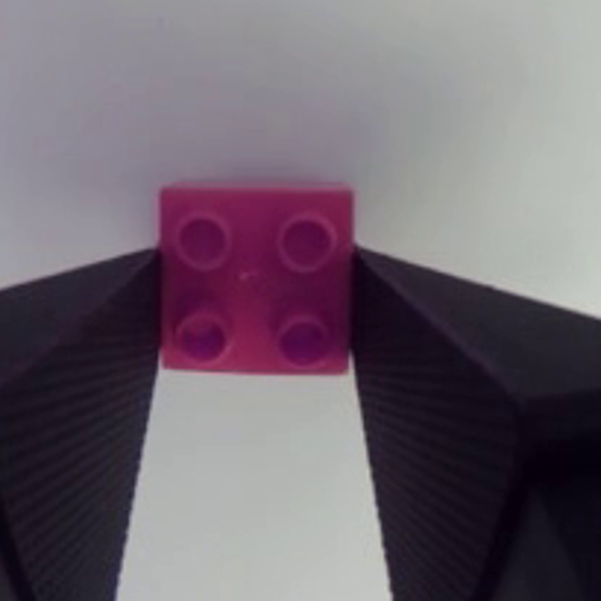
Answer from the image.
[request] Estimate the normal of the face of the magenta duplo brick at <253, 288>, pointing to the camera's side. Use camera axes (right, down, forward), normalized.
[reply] x=0.00, y=0.26, z=-0.97
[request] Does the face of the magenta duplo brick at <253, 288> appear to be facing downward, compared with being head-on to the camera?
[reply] yes
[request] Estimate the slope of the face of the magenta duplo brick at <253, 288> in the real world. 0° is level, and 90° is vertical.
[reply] 6 deg
